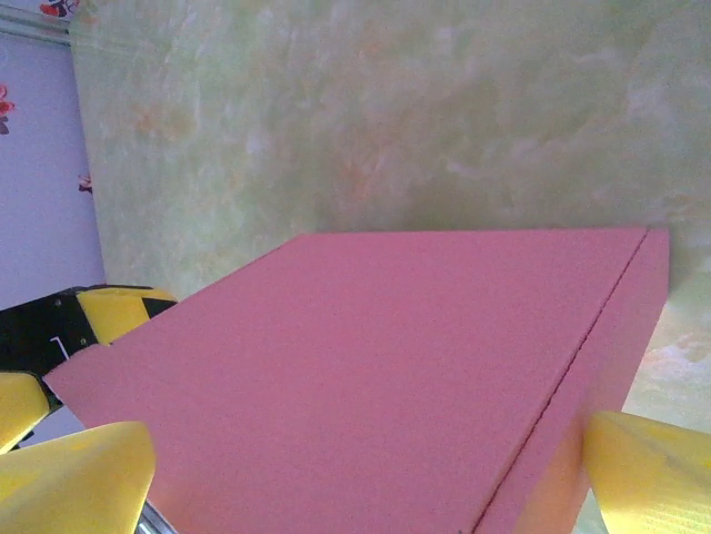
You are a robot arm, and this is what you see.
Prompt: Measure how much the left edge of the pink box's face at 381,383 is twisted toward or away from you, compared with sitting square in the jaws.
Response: Away from me by 15°.

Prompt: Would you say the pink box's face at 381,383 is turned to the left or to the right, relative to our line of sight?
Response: To the left.

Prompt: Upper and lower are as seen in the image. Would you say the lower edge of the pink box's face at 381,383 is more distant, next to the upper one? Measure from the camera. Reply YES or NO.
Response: NO

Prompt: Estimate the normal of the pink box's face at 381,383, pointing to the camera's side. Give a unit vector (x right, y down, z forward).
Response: [-0.28, -0.89, -0.35]

